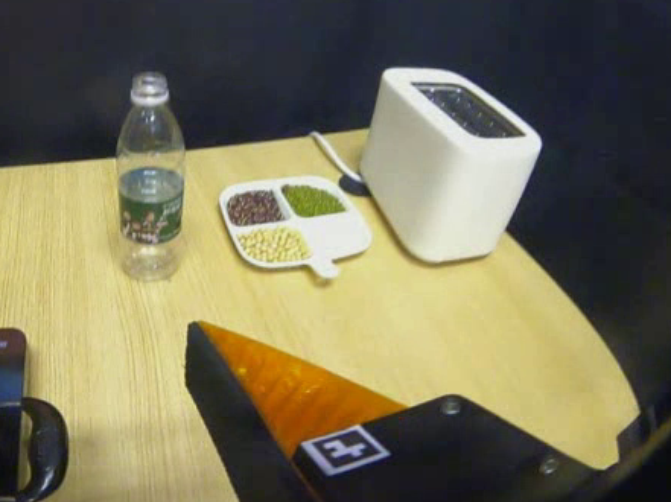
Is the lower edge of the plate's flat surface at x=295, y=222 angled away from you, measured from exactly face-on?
no
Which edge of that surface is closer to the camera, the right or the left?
the left edge
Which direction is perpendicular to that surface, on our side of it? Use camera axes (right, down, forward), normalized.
x=0.18, y=-0.73, z=-0.66
